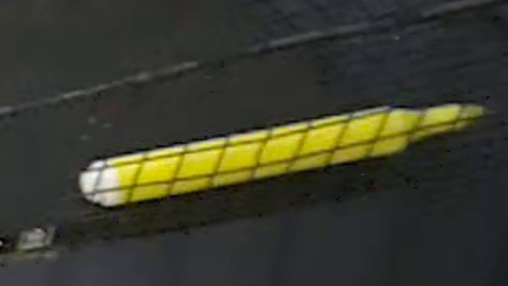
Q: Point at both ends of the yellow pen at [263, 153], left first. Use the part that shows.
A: [80, 187] and [484, 112]
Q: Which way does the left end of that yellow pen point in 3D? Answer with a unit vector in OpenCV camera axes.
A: [-0.82, 0.15, -0.54]
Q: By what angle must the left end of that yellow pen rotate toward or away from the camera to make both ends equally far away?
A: Turn it away from the camera by 34 deg
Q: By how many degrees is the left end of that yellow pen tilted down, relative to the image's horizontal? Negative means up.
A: 11
